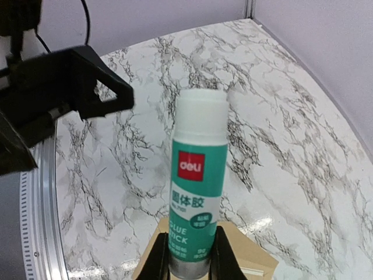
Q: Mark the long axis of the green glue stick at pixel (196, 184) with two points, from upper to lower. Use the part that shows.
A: (203, 89) and (186, 279)
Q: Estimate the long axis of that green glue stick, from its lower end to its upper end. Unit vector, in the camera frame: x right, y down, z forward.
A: [0.06, -0.98, -0.18]
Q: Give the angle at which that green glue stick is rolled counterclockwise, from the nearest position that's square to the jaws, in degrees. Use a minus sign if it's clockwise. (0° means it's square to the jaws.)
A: -4
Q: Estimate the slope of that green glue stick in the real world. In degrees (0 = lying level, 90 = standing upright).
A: 39°
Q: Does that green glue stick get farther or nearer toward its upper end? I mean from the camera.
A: nearer
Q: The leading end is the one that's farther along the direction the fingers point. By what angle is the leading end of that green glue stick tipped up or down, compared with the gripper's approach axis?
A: up by 74°
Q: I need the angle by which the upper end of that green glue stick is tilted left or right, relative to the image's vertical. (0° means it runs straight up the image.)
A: right by 5°
